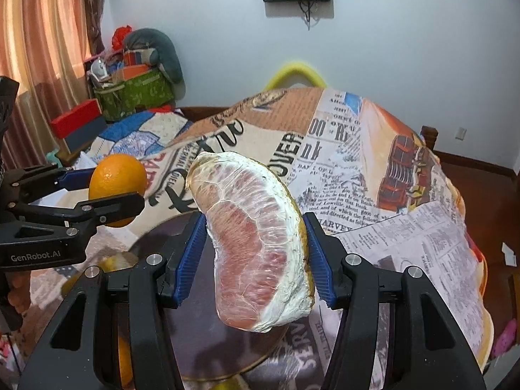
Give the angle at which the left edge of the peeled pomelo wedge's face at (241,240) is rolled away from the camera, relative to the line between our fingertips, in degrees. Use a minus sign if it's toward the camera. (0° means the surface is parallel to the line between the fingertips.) 26
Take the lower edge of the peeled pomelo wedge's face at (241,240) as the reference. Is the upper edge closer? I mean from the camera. No.
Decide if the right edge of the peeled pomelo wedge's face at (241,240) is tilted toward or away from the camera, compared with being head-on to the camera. Toward.
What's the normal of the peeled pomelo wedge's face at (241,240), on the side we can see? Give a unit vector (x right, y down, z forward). x=-0.40, y=-0.35, z=-0.85
